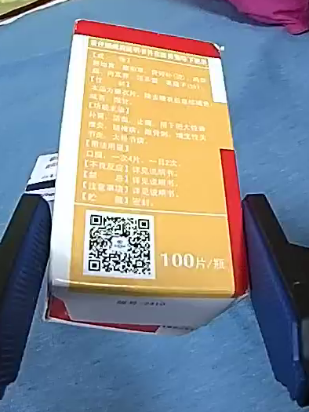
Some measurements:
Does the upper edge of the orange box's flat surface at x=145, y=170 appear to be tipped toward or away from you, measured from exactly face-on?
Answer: away from me
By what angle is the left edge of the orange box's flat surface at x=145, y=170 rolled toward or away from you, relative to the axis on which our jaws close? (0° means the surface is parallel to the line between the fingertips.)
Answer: 11 deg toward me
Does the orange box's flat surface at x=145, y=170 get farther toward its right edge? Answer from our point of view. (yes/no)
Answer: yes
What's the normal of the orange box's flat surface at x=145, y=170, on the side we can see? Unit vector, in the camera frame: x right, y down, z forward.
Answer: (0.23, -0.41, -0.88)
